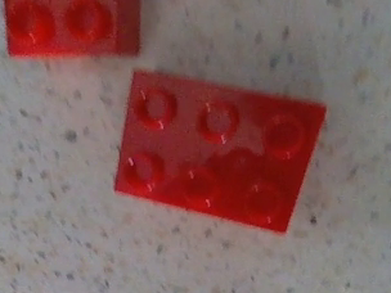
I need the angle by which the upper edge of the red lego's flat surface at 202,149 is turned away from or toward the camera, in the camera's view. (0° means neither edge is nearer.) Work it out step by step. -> Normal (right, down, forward): x=-0.19, y=0.01, z=-0.98
Result: 1 degree toward the camera.
